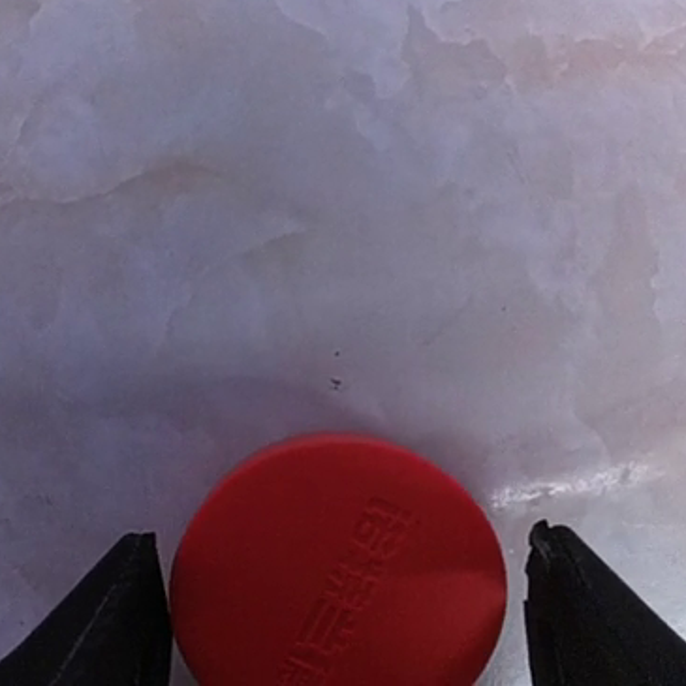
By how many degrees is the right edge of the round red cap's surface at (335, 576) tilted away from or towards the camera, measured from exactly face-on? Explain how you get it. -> Normal (right, down, forward): [0.12, -0.14, -0.98]
Result: Away by 6 degrees
